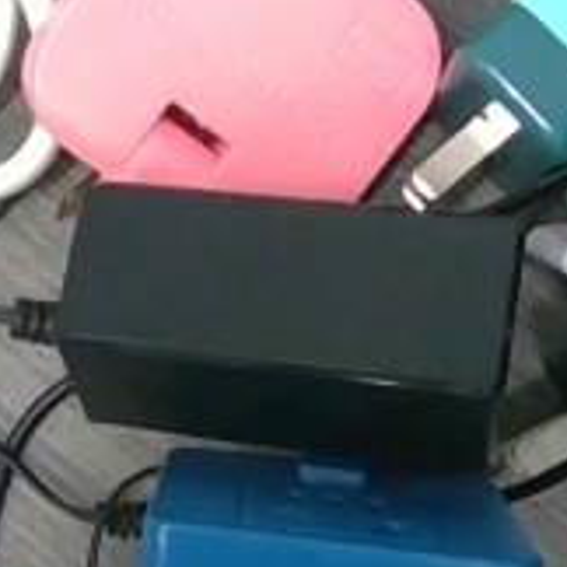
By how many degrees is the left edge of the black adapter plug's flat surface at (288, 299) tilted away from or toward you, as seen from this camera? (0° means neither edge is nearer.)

away by 2 degrees

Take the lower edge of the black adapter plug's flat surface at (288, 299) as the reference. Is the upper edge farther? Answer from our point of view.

yes

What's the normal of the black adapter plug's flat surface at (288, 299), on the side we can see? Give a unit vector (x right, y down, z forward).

[-0.04, -0.31, -0.95]

